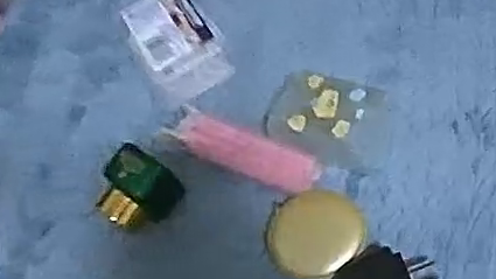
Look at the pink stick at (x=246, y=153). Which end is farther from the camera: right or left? Left.
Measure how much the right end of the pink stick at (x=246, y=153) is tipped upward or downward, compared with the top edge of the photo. Down by 23°.
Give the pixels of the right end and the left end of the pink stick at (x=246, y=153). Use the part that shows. (x=319, y=184) and (x=173, y=123)
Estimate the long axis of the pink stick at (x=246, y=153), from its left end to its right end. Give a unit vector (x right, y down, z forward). (0.83, 0.34, -0.44)
